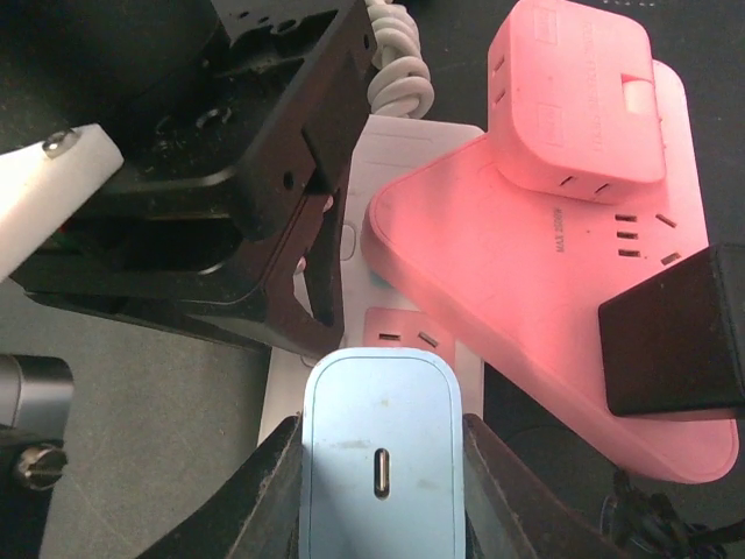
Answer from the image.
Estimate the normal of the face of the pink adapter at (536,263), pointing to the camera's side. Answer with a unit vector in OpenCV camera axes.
[0.05, -0.28, -0.96]
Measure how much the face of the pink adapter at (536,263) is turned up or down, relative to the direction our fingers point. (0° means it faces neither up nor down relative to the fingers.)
up by 42 degrees
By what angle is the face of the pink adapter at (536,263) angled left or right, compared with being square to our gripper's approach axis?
right by 5 degrees
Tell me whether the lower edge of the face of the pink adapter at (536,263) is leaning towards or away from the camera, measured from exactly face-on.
towards the camera
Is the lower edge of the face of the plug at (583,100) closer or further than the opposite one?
closer
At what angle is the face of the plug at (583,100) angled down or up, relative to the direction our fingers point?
up by 41 degrees
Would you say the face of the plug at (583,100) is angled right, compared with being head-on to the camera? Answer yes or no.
yes
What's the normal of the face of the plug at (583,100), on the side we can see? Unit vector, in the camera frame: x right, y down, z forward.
[0.18, -0.26, -0.95]
